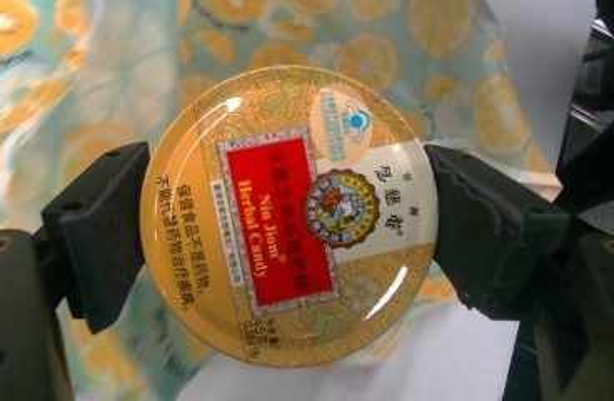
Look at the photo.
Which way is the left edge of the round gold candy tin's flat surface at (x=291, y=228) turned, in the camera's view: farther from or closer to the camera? Closer to the camera.
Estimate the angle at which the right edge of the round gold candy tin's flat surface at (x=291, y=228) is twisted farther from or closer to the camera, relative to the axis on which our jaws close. 5 deg farther from the camera.
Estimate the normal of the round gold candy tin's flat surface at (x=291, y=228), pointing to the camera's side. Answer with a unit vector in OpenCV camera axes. x=0.21, y=-0.01, z=-0.98
